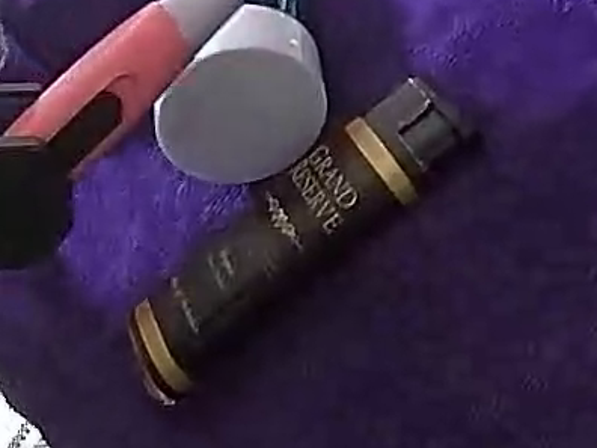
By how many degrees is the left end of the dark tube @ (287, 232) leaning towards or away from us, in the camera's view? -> away from us by 6°
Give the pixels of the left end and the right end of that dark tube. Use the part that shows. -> (133, 372) and (451, 101)
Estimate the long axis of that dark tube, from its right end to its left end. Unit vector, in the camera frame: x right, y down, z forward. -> x=-0.78, y=0.63, z=0.08
